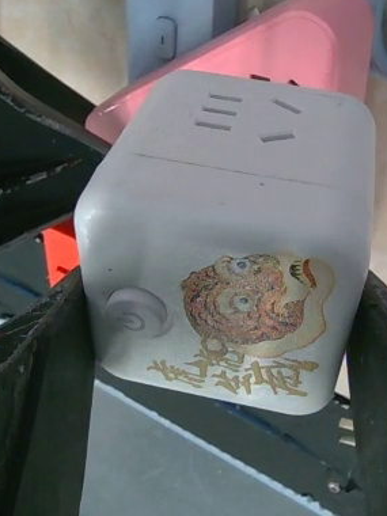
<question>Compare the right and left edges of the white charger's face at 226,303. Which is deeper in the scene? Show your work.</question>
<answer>Normal (right, down, forward): (-0.21, 0.62, -0.76)
Result: left</answer>
